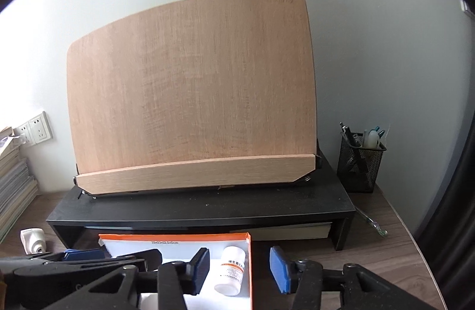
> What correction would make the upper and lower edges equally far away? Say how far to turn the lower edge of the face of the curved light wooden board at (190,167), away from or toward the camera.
Turn it toward the camera by 15°
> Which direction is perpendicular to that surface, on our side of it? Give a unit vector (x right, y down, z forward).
[-0.06, 0.20, -0.98]
